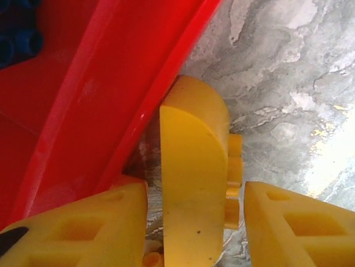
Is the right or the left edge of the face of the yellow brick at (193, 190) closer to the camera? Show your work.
Normal (right, down, forward): x=-0.20, y=0.44, z=-0.88
Result: The right edge.
